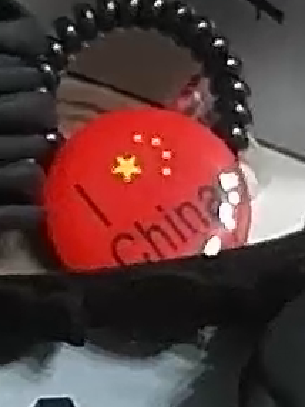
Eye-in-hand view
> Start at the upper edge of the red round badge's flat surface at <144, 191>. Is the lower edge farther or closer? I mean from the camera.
closer
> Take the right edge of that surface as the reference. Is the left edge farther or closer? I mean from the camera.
closer
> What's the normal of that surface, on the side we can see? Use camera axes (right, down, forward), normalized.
[0.15, -0.36, -0.92]
